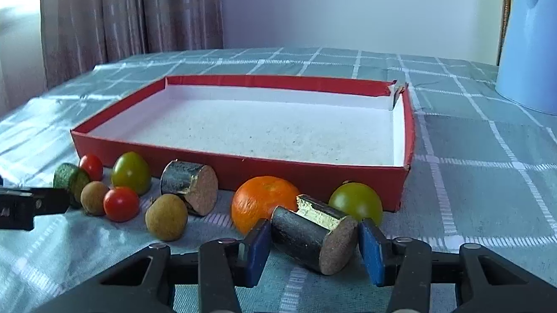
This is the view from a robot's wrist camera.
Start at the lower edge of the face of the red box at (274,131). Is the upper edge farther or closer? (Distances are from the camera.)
Farther
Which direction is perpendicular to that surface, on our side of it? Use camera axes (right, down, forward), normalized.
x=-0.06, y=-0.85, z=-0.52
